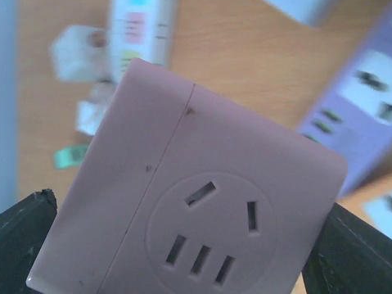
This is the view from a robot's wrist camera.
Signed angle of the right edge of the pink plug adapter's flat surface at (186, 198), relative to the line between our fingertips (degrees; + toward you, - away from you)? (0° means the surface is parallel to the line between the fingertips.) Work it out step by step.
Normal (right, down, forward): (0.11, 0.13, -0.99)
Line between the fingertips: (1.00, 0.00, 0.05)
Result: -3
